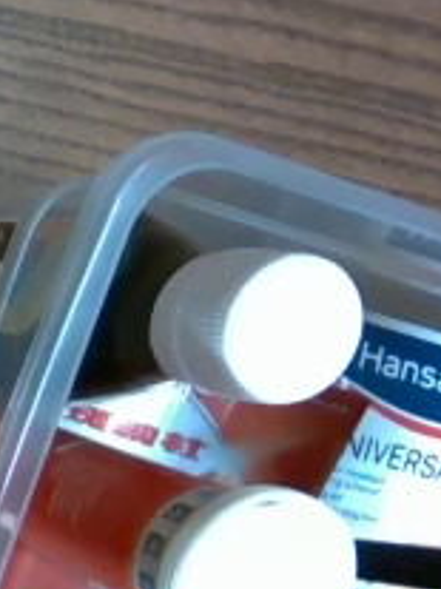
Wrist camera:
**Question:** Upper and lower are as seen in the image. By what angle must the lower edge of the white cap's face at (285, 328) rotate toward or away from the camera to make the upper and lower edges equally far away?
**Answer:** turn it 6 degrees toward the camera

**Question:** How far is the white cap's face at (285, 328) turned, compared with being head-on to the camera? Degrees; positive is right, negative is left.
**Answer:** 44

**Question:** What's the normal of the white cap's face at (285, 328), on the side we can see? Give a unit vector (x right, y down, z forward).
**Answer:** (0.66, 0.04, -0.75)

